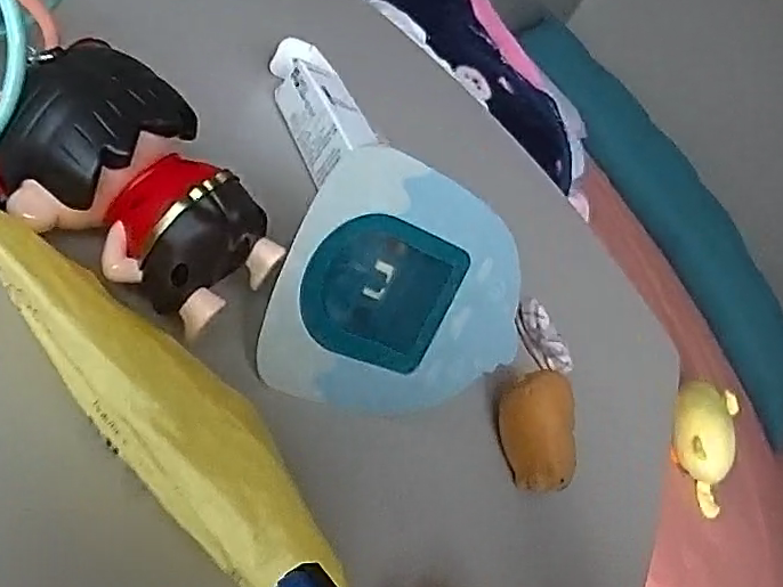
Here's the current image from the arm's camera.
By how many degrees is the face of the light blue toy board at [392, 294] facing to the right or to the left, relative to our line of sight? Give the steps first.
Normal (right, down, forward): x=0.53, y=0.43, z=-0.73
Result: 36 degrees right

